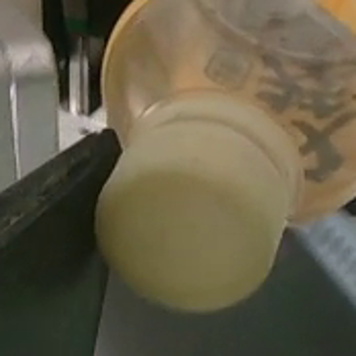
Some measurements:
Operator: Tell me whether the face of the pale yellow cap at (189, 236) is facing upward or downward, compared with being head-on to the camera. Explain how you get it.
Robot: Normal (right, down, forward): [-0.19, 0.38, -0.90]
Result: downward
